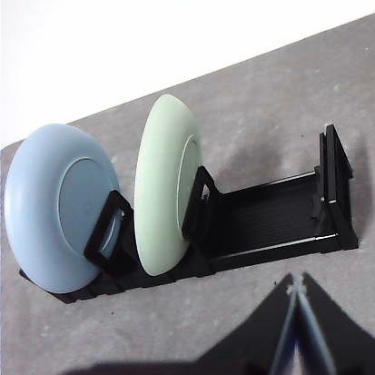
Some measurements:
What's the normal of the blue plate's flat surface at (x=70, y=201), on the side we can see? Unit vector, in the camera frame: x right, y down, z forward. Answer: [0.92, -0.03, -0.39]
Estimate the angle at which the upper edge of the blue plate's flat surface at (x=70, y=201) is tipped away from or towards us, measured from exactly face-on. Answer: away by 2 degrees
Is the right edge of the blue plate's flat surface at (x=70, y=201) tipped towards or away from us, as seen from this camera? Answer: away
